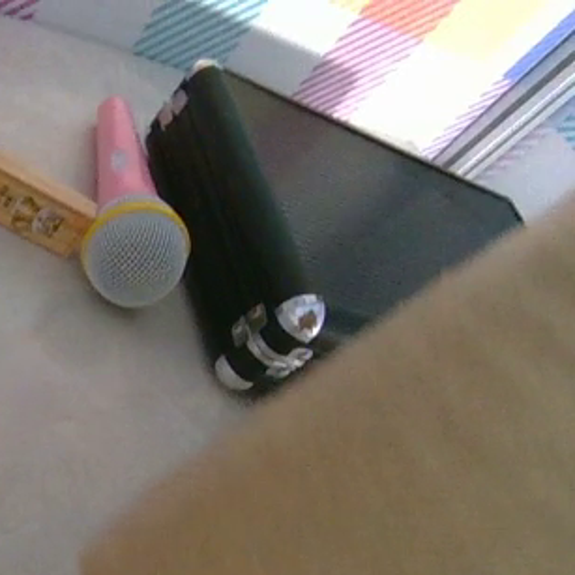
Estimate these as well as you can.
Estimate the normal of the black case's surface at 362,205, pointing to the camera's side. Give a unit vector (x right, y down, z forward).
[0.66, -0.62, -0.43]
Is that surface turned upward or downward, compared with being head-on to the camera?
Up
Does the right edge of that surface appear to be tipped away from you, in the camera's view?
Yes
